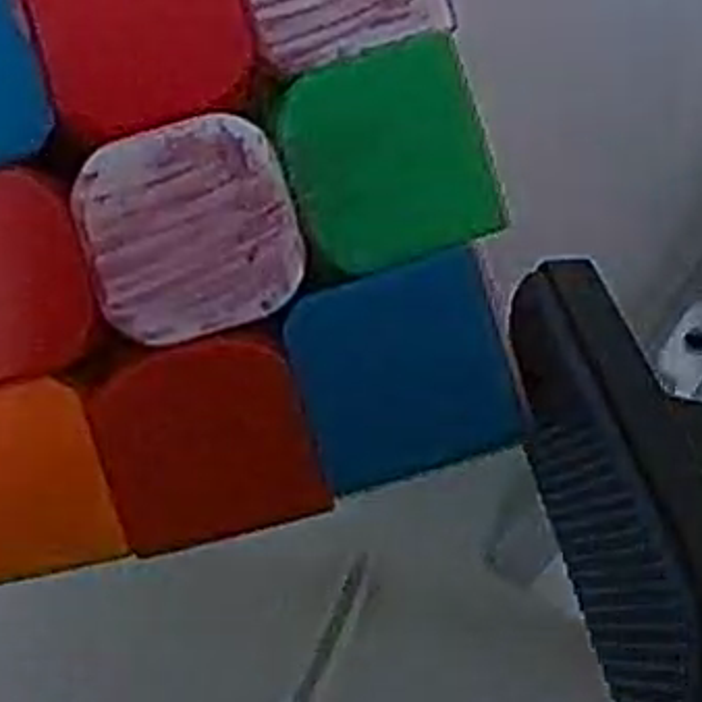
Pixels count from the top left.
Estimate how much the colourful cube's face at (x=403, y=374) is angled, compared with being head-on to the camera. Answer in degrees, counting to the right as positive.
10

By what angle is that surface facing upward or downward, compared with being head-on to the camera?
down by 12°

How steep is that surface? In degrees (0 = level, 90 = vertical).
23°

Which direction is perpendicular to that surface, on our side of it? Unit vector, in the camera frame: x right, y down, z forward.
[0.13, 0.19, -0.97]

